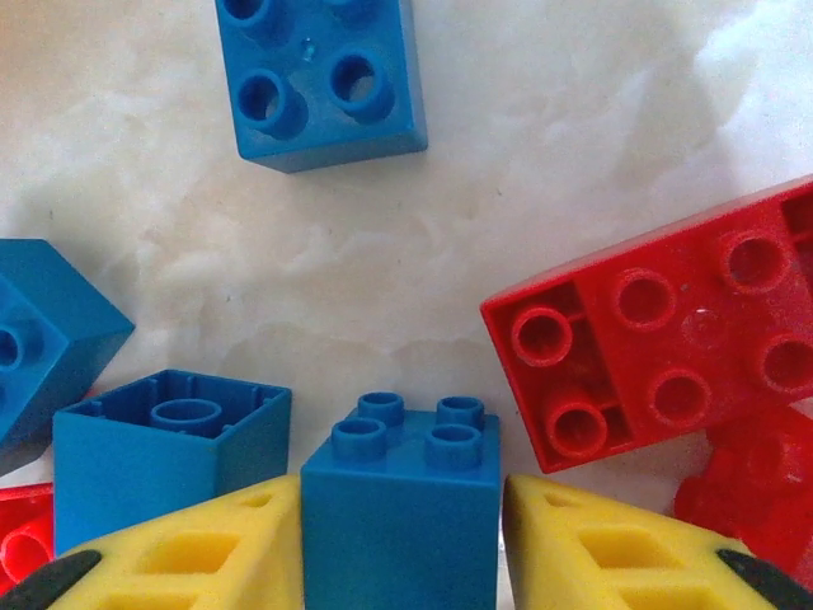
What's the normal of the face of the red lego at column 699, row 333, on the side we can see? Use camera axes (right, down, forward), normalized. (-0.21, 0.08, -0.97)
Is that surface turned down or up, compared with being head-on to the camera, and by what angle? 8° down
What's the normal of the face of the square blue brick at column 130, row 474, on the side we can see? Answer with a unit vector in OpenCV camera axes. (-0.17, 0.08, -0.98)
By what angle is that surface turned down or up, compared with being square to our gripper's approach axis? 21° up
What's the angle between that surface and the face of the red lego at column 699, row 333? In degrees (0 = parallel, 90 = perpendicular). 2°
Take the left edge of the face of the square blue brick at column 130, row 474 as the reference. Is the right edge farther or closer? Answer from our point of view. Closer
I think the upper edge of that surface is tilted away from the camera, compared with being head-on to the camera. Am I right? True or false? False
